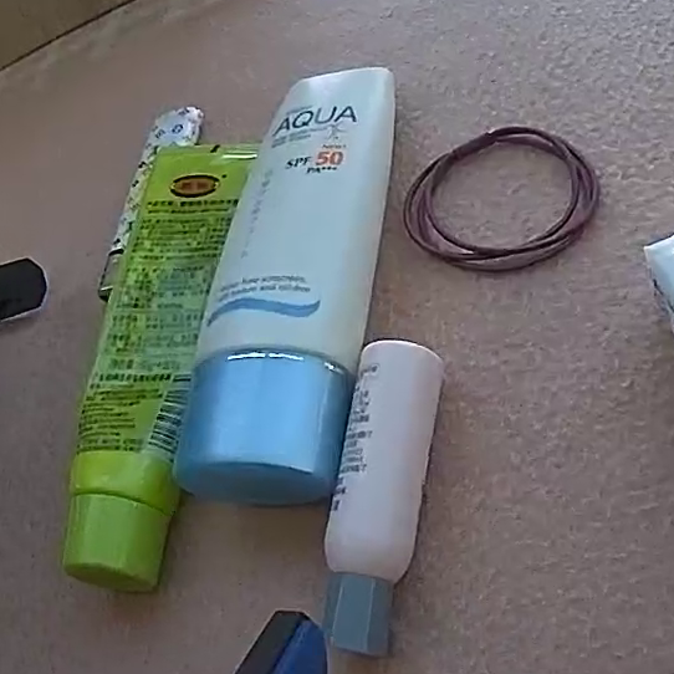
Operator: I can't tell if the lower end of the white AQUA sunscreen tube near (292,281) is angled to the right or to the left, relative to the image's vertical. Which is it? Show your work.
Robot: Ends: lower (251,506); upper (349,59)
Result: Left.
